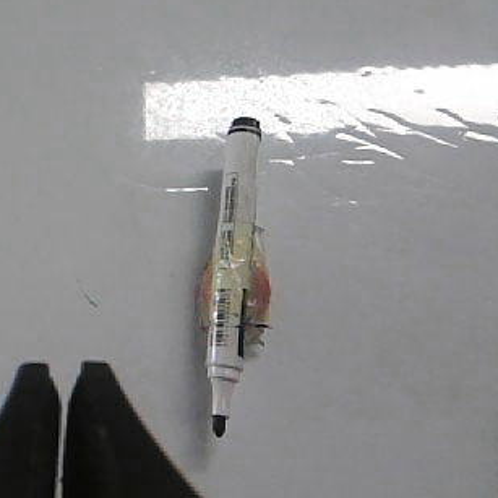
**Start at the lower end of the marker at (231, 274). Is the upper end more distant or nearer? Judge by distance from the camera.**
More distant

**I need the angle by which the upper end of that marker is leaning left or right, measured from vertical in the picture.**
4° right

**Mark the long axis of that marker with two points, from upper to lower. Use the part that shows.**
(243, 117) and (220, 437)

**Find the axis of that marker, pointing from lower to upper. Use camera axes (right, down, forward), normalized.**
[0.07, -0.95, 0.31]

